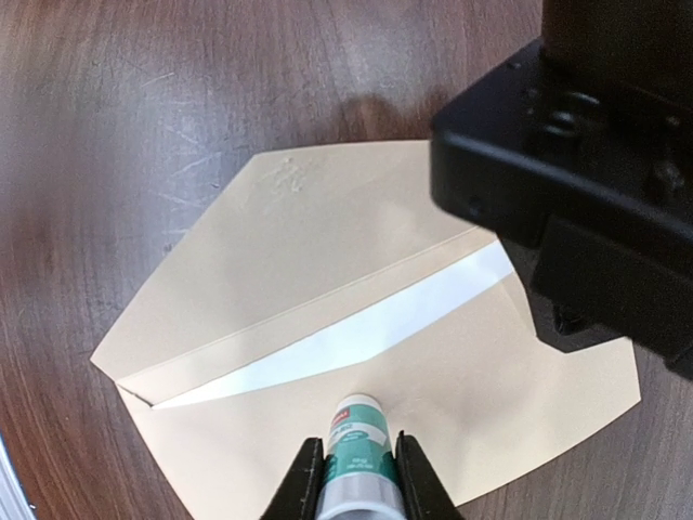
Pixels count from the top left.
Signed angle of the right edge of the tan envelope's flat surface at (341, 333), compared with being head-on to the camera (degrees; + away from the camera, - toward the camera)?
-3
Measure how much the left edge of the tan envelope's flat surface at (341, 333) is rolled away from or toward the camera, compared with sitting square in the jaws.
1° away
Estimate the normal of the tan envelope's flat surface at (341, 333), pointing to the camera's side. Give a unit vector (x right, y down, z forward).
(-0.04, 0.04, -1.00)
